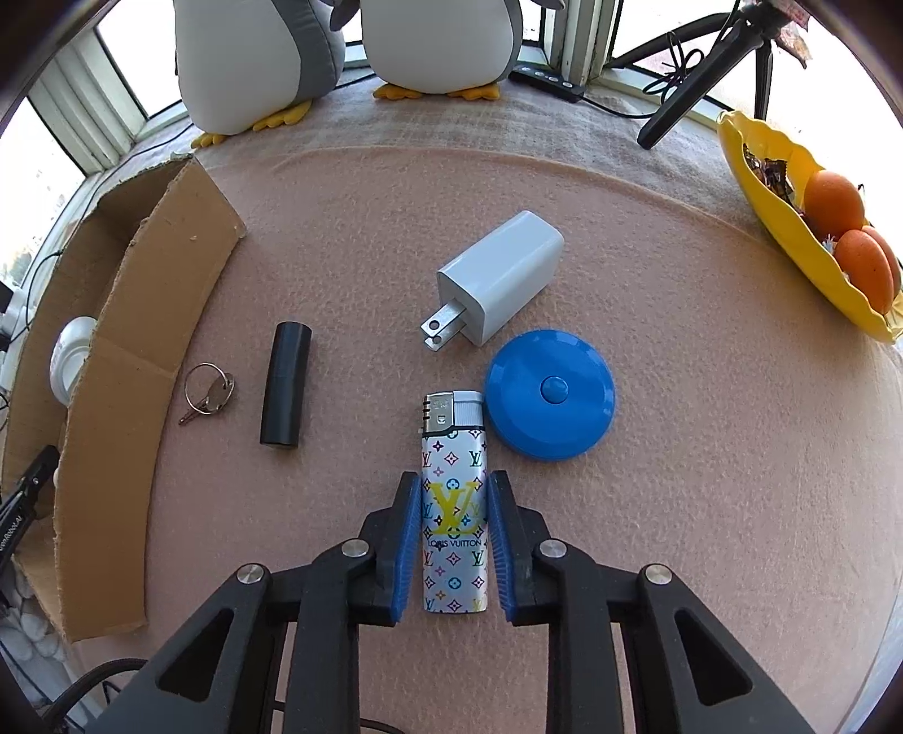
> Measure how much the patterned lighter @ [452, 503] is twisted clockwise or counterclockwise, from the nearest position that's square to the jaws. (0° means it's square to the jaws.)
Counterclockwise by 3 degrees
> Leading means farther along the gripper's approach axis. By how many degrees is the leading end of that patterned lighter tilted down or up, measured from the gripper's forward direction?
Up by 61 degrees
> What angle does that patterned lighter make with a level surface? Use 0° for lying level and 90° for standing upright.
2 degrees
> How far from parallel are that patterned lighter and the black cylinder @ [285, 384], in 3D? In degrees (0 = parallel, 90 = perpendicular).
3 degrees
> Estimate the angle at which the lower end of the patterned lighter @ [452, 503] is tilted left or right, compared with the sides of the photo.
Right by 2 degrees
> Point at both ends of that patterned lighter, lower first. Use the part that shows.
[457, 614] and [448, 391]
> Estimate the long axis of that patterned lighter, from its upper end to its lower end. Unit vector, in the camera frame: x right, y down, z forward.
x=0.04, y=0.95, z=-0.32
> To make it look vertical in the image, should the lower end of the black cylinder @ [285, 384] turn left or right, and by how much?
Turn it right by 8 degrees
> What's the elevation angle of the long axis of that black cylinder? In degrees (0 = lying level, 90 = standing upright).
1 degree
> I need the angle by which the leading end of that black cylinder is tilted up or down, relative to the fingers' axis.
Up by 60 degrees
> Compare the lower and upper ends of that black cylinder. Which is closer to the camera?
Lower
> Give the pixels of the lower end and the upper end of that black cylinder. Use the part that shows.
[279, 447] and [295, 321]
